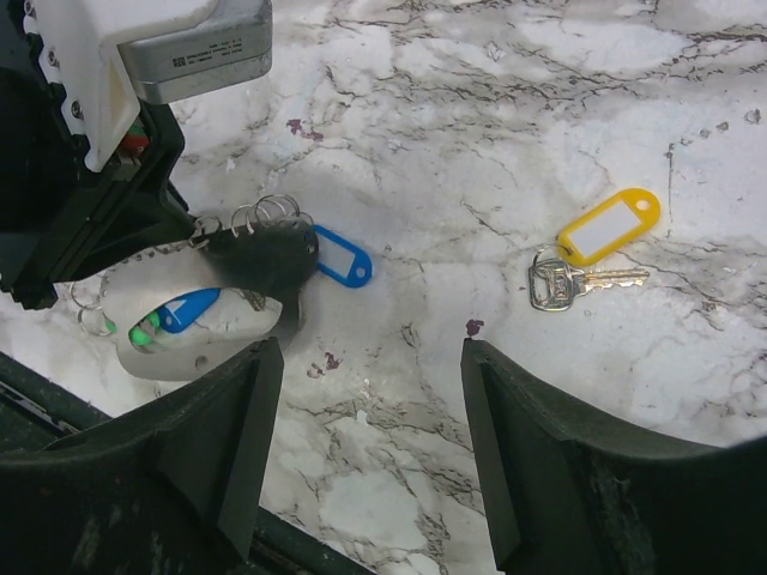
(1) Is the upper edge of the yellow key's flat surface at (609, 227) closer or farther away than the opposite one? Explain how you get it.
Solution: Normal (right, down, forward): x=-0.29, y=-0.16, z=-0.94
Result: Farther away.
